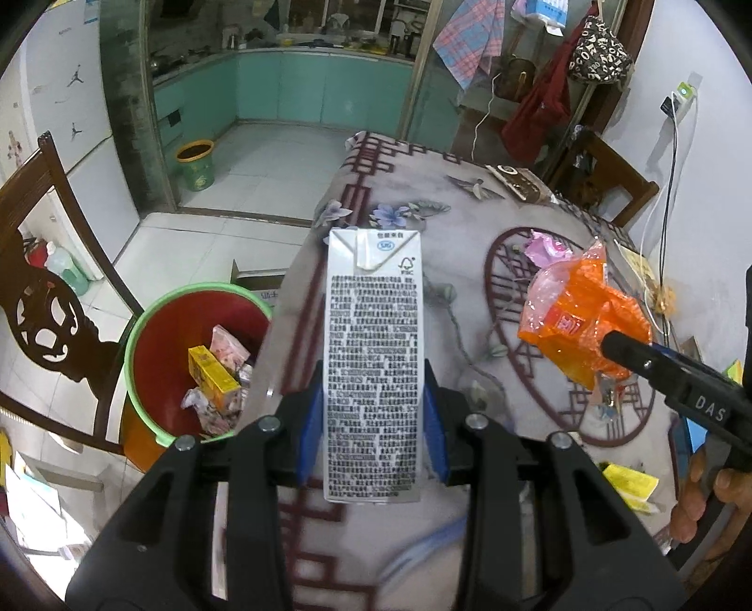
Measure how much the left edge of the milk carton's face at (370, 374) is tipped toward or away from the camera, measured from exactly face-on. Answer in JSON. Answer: {"direction": "toward", "degrees": 2}
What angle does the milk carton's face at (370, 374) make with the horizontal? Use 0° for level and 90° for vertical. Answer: 24 degrees.
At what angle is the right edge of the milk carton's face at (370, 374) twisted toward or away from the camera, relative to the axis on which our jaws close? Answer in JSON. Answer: {"direction": "away", "degrees": 2}
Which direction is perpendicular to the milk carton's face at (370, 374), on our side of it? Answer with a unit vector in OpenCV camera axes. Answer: [0.05, -0.20, -0.98]
